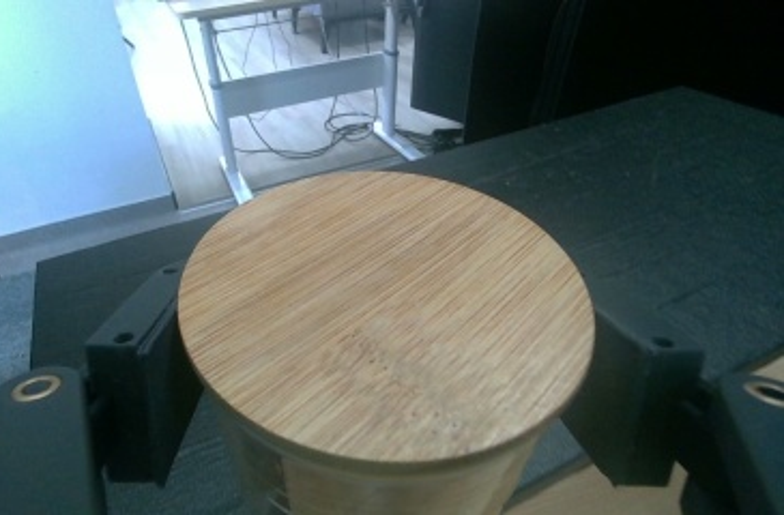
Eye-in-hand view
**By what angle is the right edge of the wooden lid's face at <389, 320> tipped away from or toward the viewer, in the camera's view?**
Away from the viewer by 8°.

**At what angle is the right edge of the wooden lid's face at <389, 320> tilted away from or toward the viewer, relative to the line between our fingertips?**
0°.

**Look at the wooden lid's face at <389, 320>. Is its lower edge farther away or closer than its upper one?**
Closer.

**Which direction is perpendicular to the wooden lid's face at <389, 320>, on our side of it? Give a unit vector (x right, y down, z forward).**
[0.10, -0.74, -0.67]

